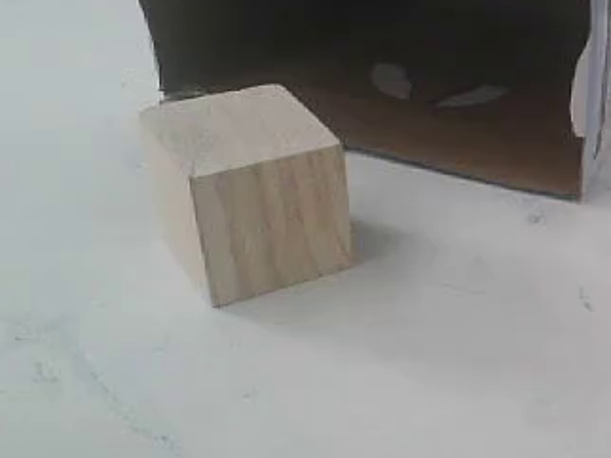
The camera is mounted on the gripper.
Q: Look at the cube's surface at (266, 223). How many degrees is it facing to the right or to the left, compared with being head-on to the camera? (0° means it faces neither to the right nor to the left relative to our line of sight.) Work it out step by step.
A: Normal (right, down, forward): [0.40, 0.50, -0.77]
Result: right by 25°
